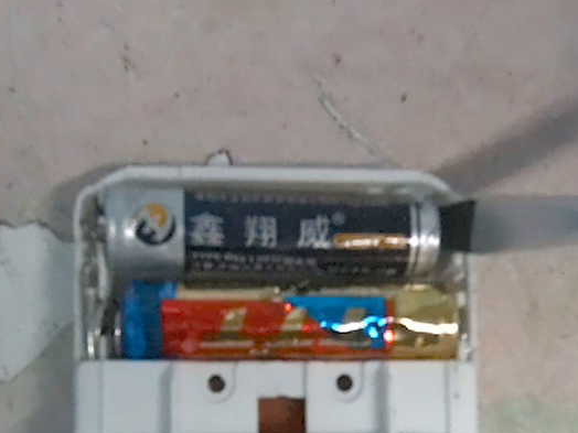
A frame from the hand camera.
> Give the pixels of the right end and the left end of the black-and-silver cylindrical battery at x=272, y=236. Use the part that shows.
x=440, y=243 and x=102, y=230
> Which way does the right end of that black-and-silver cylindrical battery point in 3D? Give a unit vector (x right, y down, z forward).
x=1.00, y=0.04, z=0.08
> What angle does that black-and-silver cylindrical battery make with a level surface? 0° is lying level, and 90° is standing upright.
0 degrees
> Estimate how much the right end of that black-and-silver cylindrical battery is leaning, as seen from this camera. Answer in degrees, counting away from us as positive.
3
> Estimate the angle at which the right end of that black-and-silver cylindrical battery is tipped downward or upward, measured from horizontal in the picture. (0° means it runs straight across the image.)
Down by 2 degrees
